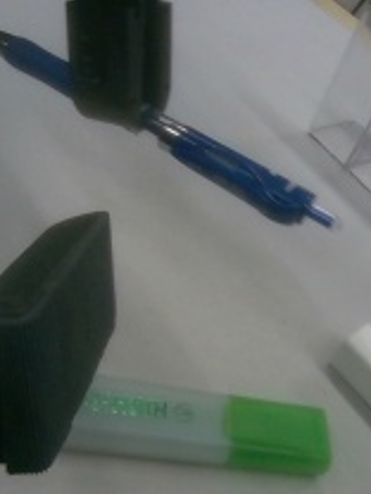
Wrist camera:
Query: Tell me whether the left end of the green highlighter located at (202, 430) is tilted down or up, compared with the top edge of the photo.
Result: up
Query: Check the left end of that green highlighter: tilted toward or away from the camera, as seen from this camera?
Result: toward the camera
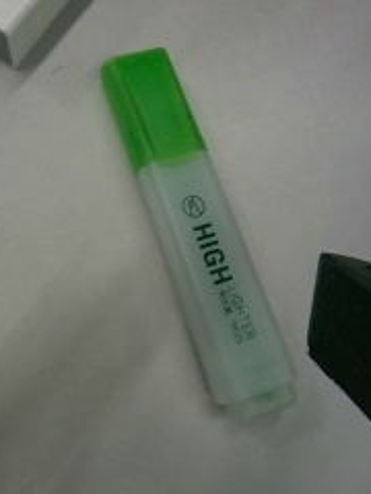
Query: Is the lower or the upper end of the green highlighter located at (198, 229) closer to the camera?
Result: the lower end
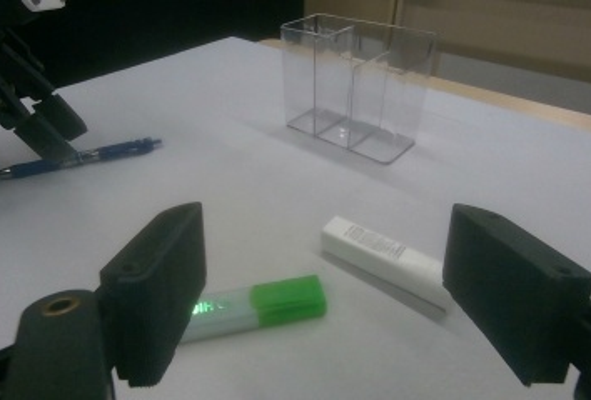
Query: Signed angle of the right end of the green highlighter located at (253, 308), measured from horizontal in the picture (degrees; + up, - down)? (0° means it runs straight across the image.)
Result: 11
